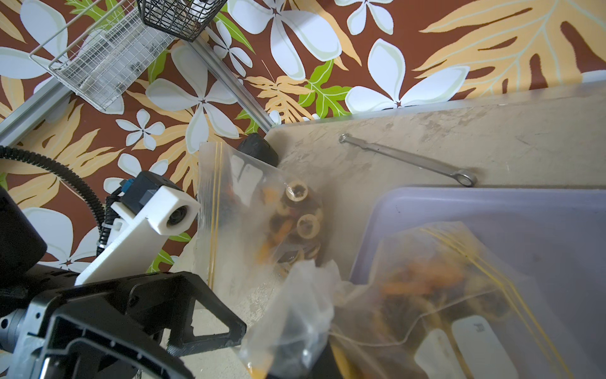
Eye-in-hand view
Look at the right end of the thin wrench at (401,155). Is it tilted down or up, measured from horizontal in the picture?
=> Down
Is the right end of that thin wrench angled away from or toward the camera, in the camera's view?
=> Toward the camera
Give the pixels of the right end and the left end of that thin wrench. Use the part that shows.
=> (478,179) and (339,136)
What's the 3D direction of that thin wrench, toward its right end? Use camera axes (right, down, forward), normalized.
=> x=0.42, y=0.36, z=-0.83
